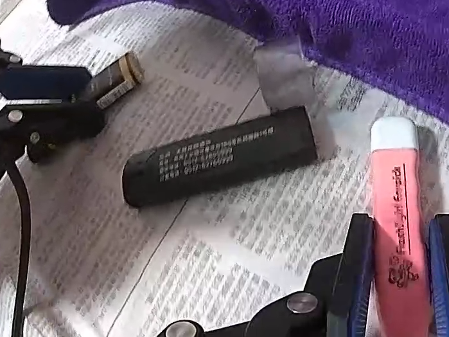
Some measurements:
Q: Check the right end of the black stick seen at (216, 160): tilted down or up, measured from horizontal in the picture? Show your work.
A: Ends: right (312, 129); left (122, 191)
Result: up
